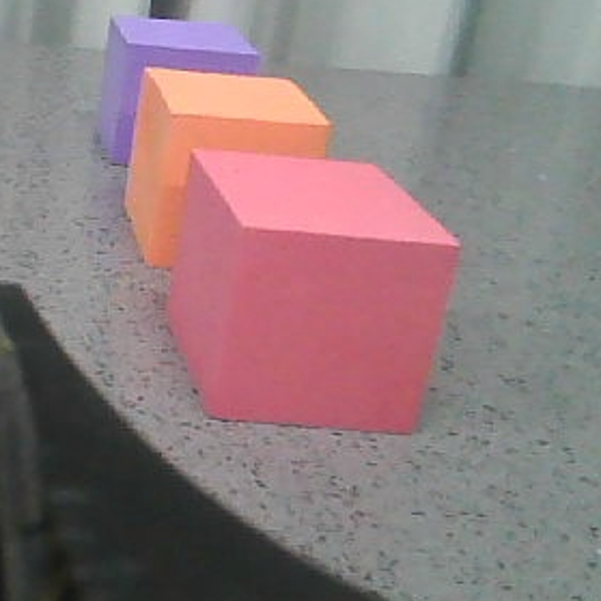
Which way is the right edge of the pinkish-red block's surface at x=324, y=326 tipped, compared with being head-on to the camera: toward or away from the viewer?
Away

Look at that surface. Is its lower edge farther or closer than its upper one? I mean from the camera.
Farther

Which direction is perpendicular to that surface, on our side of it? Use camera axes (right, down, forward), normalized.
(0.28, 0.47, -0.84)

